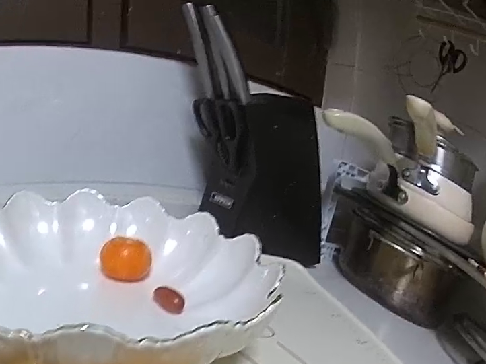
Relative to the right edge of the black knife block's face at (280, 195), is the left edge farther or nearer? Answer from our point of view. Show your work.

Normal (right, down, forward): (0.55, 0.23, -0.80)
Result: Nearer

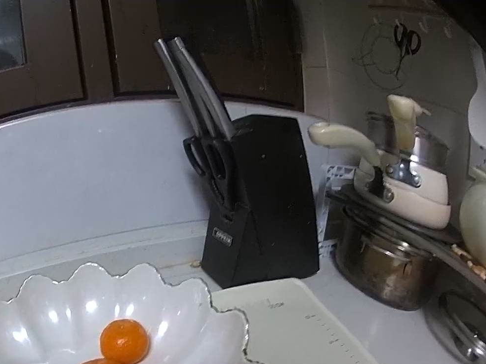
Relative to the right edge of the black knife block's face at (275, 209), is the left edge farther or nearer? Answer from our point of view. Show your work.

Normal (right, down, forward): (0.54, 0.20, -0.82)
Result: Nearer

